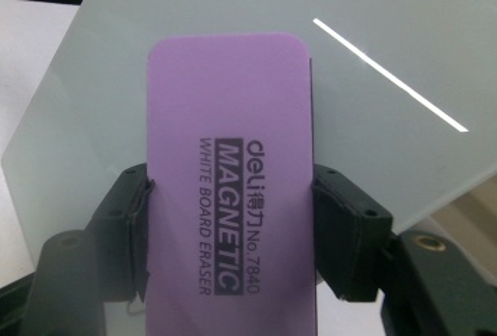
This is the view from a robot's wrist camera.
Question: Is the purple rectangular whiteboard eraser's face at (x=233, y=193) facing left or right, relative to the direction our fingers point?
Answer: Left.

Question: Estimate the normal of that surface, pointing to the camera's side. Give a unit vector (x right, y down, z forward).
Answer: (0.03, -0.03, -1.00)

